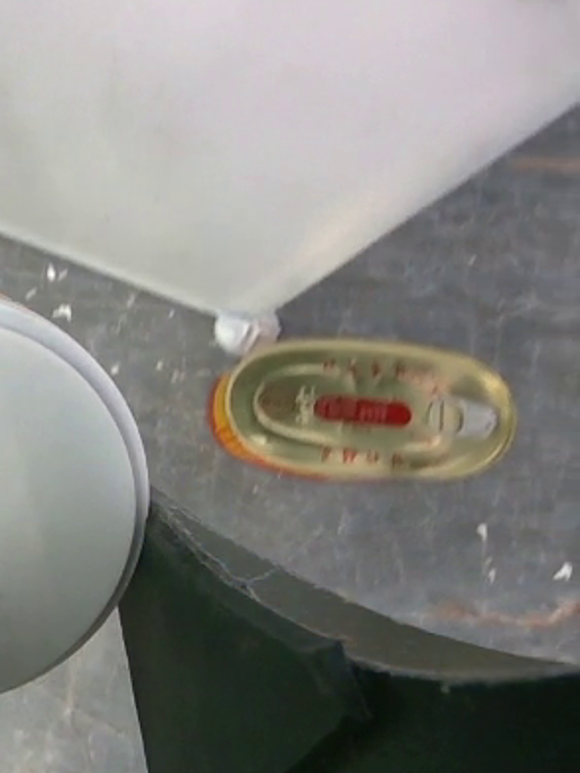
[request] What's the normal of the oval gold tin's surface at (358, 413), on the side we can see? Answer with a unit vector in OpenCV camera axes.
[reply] (0.33, -0.14, -0.93)
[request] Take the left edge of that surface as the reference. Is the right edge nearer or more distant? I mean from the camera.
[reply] More distant
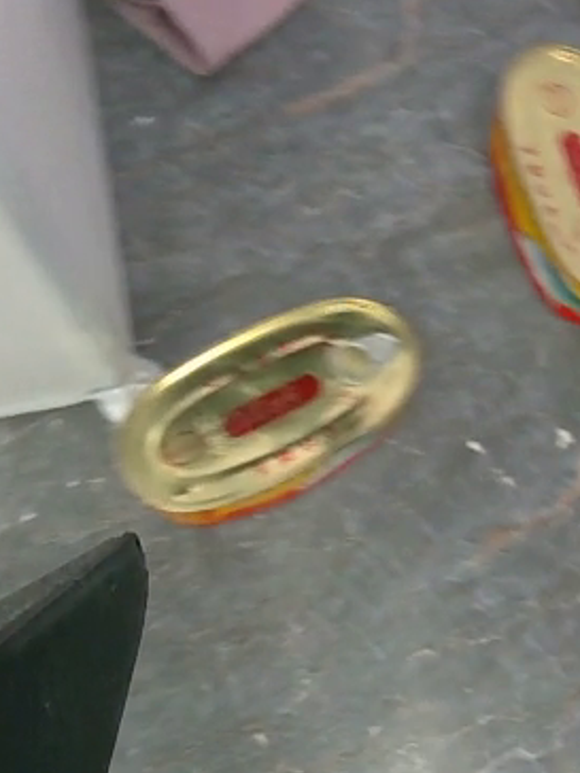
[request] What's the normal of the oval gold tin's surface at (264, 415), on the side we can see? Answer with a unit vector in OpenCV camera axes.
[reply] (-0.02, -0.33, -0.94)
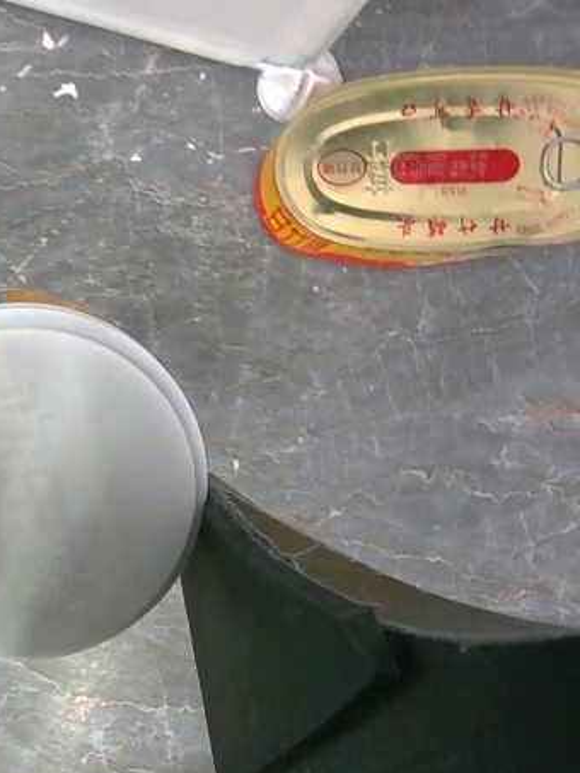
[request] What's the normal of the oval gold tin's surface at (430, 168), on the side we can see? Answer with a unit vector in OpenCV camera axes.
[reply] (0.29, 0.04, -0.96)
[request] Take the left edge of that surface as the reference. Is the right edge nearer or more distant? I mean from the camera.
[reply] More distant
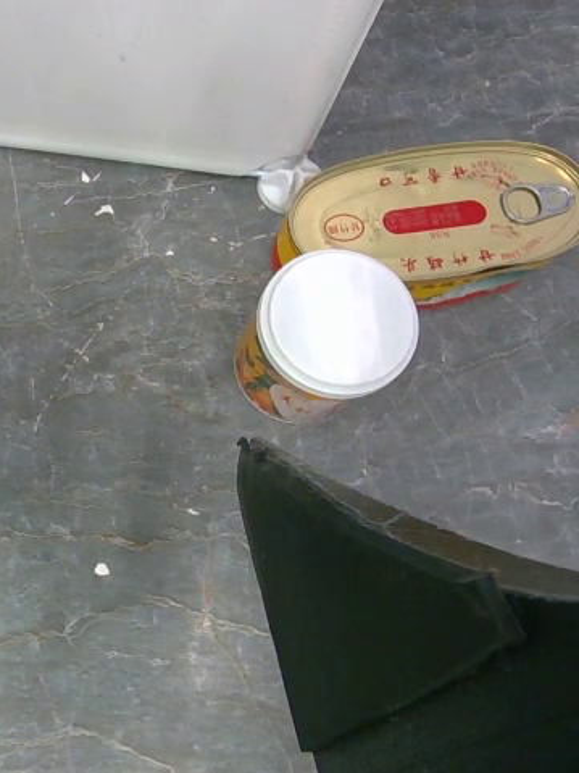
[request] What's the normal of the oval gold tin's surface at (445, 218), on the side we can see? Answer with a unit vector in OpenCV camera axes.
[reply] (0.25, -0.26, -0.93)
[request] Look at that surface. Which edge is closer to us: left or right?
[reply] The left edge
